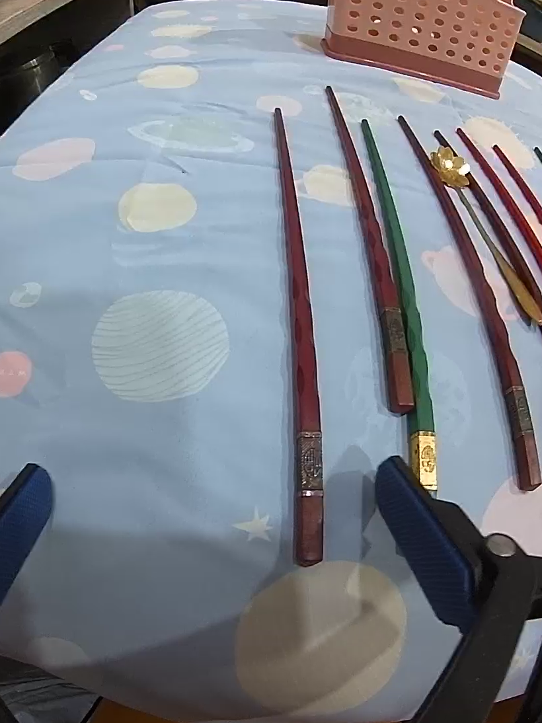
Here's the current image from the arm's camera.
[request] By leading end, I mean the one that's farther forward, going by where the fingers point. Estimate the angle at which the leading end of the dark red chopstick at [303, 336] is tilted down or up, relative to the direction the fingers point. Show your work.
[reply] Ends: upper [276, 108]; lower [308, 565]
Axis, lower to upper (right, down, forward): x=-0.02, y=-0.89, z=0.46
Fingers: x=-0.15, y=-0.30, z=0.94
Result: up by 45°
